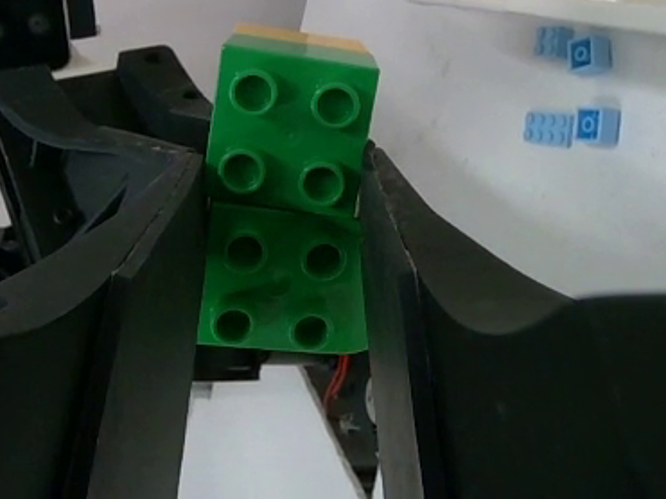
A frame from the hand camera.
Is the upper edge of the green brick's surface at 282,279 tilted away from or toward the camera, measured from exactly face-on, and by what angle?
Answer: toward the camera by 22 deg
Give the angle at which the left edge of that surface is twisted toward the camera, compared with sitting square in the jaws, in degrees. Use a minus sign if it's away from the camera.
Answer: 8
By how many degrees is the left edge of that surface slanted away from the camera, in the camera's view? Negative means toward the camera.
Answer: -6
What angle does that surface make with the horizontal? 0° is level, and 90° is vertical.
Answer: 78 deg
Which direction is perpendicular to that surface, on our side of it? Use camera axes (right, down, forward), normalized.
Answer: (0.16, 0.33, -0.93)
